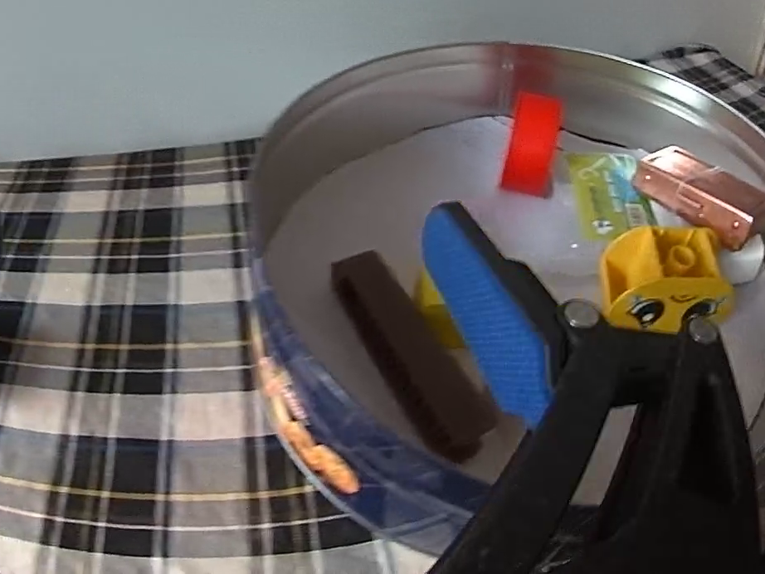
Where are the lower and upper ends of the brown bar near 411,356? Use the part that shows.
476,454 and 344,255

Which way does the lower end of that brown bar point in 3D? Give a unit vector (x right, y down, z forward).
[0.48, 0.68, -0.56]

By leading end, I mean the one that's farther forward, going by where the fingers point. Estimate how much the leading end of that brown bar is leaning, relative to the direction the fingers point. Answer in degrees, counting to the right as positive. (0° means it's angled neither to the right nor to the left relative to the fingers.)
-12

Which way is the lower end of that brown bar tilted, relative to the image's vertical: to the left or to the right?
right

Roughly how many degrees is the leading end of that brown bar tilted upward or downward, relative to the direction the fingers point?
up by 5°

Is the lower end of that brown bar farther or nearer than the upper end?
nearer

